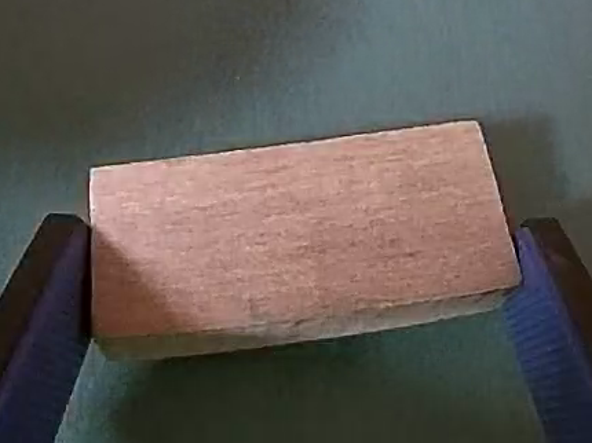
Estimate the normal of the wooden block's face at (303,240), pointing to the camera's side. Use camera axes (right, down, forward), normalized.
(-0.05, -0.40, -0.91)

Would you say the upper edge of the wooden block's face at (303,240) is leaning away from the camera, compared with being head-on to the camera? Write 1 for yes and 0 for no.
1

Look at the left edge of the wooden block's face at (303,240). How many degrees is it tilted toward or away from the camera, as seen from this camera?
Away by 3 deg.

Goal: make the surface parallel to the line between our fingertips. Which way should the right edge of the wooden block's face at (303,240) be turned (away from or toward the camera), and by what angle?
Turn it away from the camera by 3 deg.

